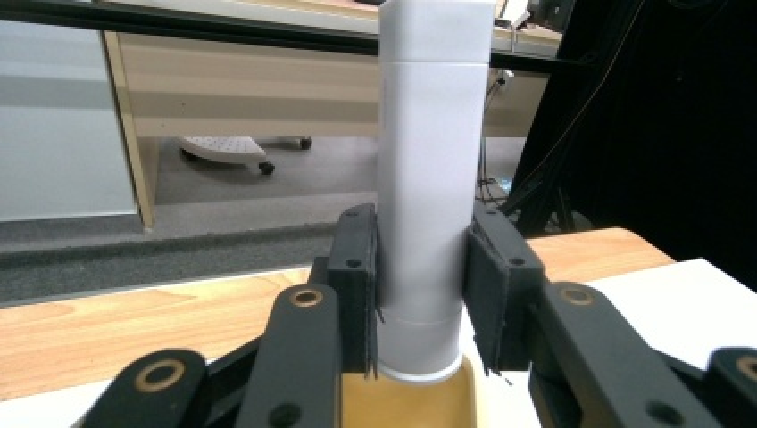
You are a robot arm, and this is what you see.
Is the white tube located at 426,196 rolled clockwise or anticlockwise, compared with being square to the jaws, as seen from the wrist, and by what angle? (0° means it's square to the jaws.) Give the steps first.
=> Ends: lower 414,382; upper 437,0
Axis, upper to lower (right, down, forward): x=-0.02, y=0.95, z=0.30
Fingers: x=0.00, y=-0.30, z=0.95
Result: clockwise by 1°
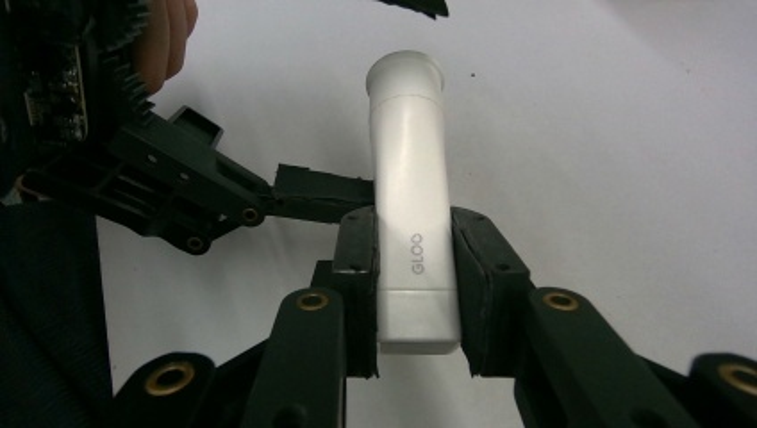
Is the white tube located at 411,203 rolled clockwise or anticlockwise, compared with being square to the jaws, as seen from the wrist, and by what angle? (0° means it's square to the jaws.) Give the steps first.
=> Ends: upper 402,52; lower 420,353
Axis, lower to upper (right, down, forward): x=-0.03, y=-0.93, z=0.36
Fingers: x=-0.01, y=-0.31, z=0.95
Result: anticlockwise by 2°
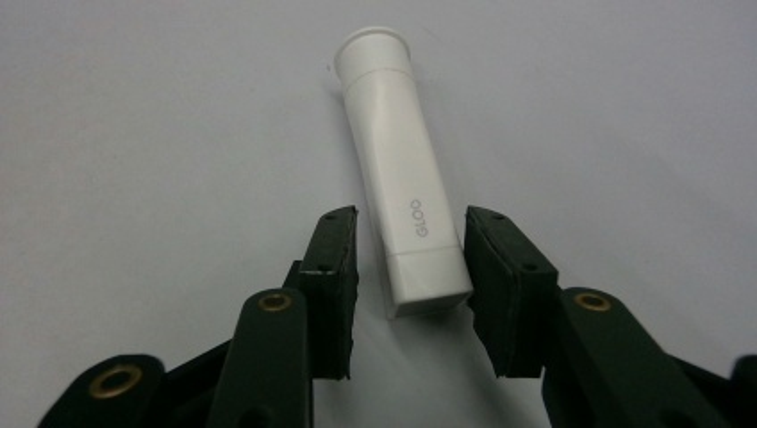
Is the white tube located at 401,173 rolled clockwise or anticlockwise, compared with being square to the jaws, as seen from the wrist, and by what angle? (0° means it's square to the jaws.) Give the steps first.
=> Ends: upper 359,31; lower 439,308
Axis, lower to upper (right, down, forward): x=-0.21, y=-0.87, z=0.44
Fingers: x=-0.01, y=-0.31, z=0.95
Result: anticlockwise by 17°
